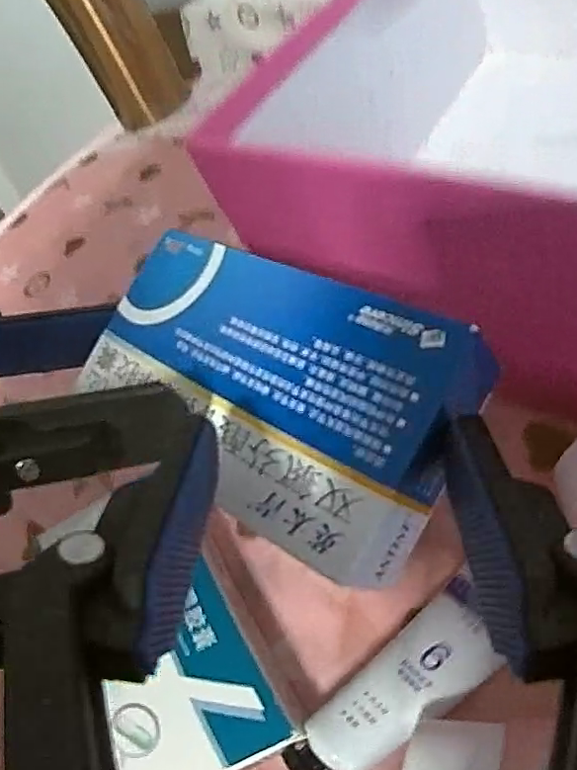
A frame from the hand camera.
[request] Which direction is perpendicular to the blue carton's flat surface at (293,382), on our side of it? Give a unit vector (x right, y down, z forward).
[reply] x=-0.46, y=-0.30, z=-0.83
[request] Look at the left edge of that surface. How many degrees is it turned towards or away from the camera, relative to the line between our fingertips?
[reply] Away from the camera by 25 deg.
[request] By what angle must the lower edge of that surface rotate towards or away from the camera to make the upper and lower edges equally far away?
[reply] Turn it away from the camera by 20 deg.
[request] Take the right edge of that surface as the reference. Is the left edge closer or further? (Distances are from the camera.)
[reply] Further.
